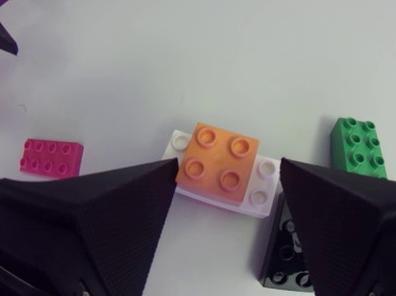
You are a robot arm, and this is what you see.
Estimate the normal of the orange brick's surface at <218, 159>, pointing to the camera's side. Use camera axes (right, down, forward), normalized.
(-0.07, -0.34, -0.94)
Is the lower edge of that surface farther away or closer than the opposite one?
closer
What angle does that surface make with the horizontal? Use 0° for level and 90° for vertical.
2 degrees
